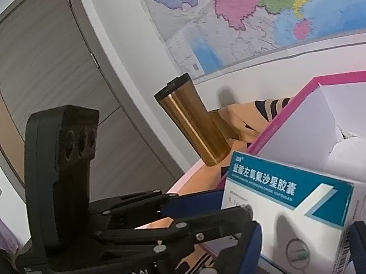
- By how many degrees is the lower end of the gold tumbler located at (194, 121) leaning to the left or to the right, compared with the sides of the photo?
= 34 degrees to the right
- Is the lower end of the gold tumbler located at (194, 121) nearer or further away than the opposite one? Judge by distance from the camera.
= further away
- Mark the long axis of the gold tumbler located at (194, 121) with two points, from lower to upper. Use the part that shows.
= (222, 161) and (169, 82)
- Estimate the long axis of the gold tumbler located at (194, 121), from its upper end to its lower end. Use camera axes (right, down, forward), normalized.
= (0.58, 0.77, 0.27)
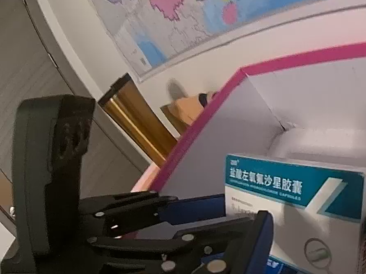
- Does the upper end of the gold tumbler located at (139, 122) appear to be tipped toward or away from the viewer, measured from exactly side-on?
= toward the viewer
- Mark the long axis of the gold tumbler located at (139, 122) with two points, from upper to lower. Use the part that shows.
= (110, 86) and (170, 156)
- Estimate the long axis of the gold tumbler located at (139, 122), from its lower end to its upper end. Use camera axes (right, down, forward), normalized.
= (-0.62, -0.68, -0.40)
